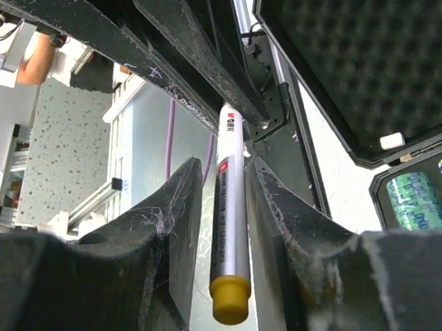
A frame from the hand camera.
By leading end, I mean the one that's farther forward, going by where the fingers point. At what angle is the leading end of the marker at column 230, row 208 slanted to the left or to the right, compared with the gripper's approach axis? 1° right
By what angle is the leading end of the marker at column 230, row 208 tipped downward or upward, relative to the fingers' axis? 21° down
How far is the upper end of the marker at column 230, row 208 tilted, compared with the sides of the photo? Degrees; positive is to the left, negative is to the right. -1
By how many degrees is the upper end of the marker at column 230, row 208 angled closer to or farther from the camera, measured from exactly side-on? 52° farther
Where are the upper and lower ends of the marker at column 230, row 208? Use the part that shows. column 231, row 104 and column 229, row 325
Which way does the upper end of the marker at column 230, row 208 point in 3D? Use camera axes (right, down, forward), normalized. (0.03, -0.59, 0.81)
